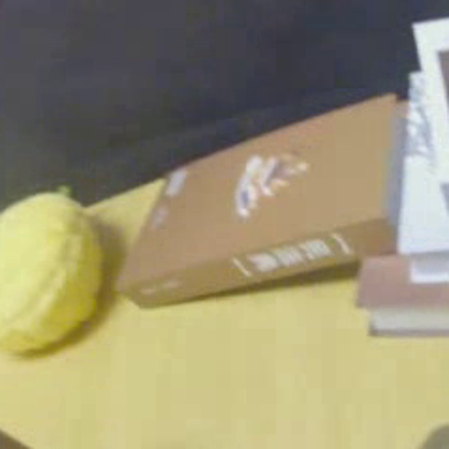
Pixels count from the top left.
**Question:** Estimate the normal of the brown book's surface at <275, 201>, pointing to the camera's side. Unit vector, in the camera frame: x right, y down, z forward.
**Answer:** (-0.58, -0.66, -0.48)

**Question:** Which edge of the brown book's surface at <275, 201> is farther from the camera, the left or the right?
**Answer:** Left

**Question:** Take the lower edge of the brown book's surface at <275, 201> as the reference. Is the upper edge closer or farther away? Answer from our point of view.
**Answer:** Farther away

